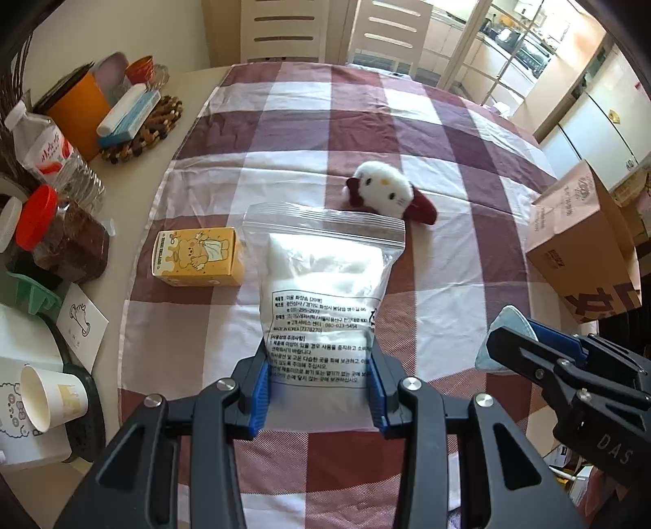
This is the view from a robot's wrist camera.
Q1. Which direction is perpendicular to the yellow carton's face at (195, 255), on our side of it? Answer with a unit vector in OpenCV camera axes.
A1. (0.13, -0.31, -0.94)

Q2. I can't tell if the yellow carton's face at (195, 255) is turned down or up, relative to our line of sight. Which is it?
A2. Up

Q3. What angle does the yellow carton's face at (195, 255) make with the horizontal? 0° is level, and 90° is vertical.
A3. 2 degrees

